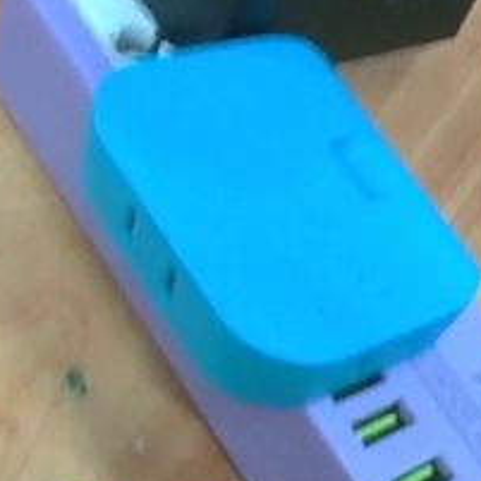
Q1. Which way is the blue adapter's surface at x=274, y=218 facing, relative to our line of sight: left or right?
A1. right

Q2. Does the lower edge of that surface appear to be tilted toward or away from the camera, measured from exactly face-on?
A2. toward

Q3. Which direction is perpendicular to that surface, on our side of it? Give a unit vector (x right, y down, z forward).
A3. [0.25, -0.57, -0.78]

